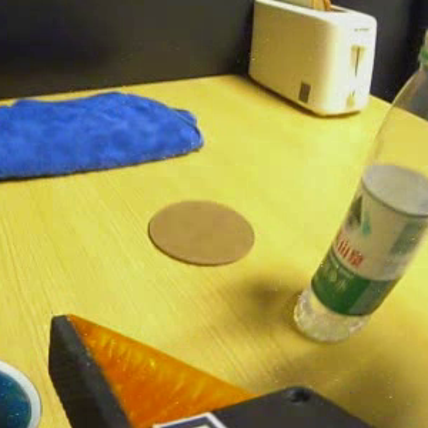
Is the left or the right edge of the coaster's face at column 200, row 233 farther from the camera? right
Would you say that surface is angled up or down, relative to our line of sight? up
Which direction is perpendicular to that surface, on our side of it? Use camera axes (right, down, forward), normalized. x=0.20, y=-0.79, z=-0.59
